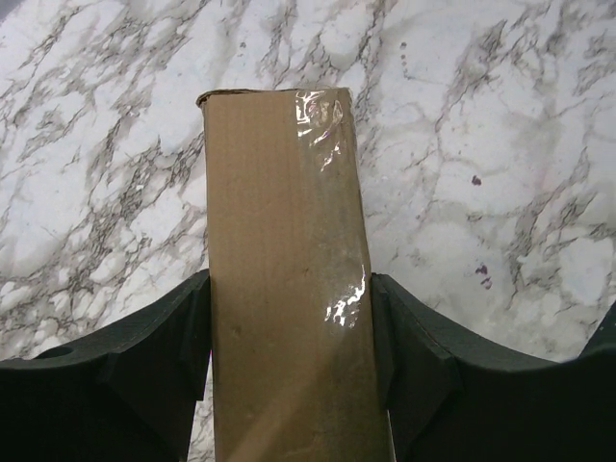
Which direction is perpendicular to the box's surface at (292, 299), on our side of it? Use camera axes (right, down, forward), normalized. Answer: (0.04, -0.22, -0.98)
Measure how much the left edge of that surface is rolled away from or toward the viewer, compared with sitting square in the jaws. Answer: 3° toward
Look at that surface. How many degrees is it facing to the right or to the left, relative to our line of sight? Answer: 0°
